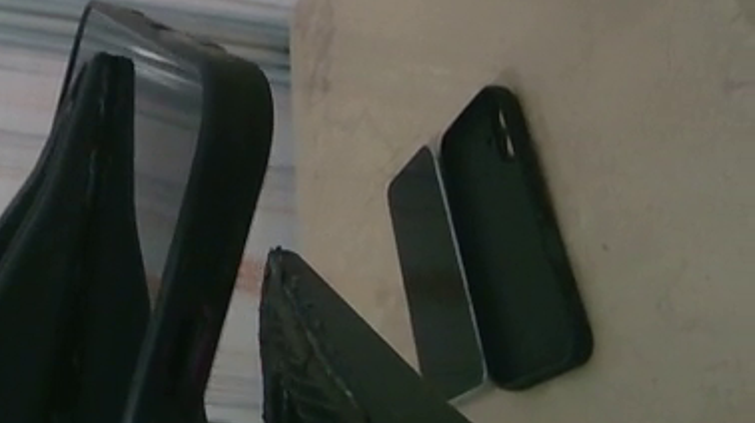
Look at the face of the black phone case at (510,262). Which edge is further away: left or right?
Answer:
Left.
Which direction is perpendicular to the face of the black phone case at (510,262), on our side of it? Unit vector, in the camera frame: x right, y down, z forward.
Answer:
[-0.90, -0.09, -0.42]
